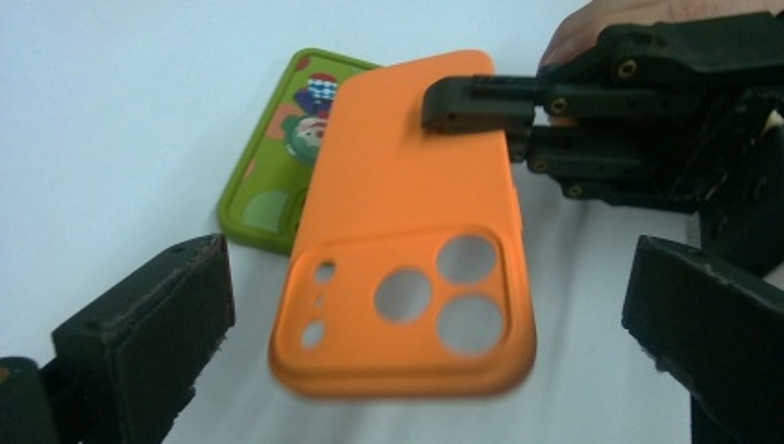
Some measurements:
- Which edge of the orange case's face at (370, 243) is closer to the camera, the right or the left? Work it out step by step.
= Normal (right, down, forward): (-0.22, -0.61, -0.76)
Result: the right edge
